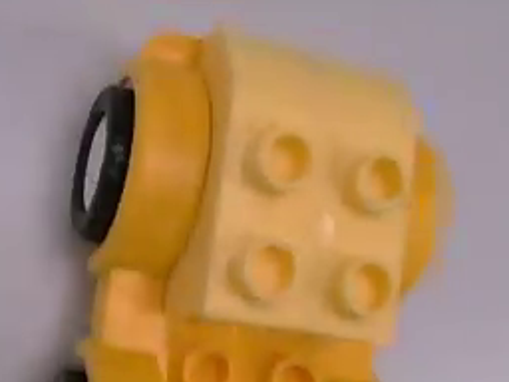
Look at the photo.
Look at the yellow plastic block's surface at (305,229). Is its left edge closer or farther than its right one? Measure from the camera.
closer
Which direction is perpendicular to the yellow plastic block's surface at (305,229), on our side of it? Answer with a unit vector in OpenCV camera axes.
(0.48, -0.07, -0.88)
